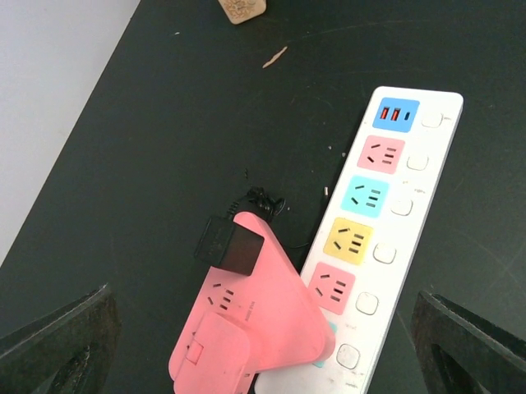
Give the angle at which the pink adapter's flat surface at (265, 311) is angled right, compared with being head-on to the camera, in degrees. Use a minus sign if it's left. -24
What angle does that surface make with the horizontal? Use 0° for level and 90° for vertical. 1°
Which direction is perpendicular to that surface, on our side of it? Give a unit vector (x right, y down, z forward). (-0.41, -0.37, -0.83)
